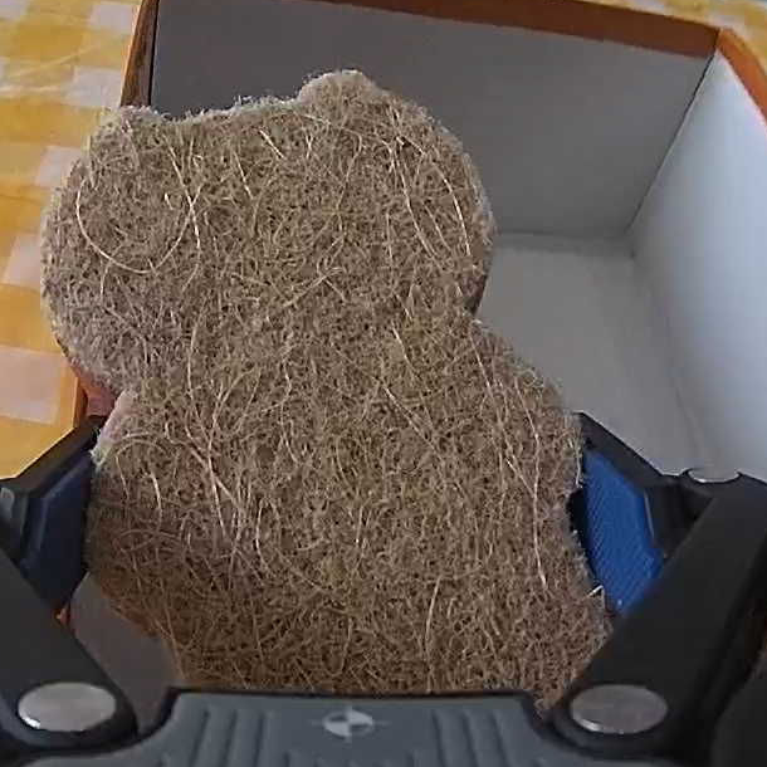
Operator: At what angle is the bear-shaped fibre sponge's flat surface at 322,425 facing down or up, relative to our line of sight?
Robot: Up by 19°.
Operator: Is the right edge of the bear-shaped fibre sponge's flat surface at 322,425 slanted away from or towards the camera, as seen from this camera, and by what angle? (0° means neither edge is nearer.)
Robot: 0°.
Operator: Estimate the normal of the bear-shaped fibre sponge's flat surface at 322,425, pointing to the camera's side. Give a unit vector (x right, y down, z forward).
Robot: [0.05, -0.37, -0.93]
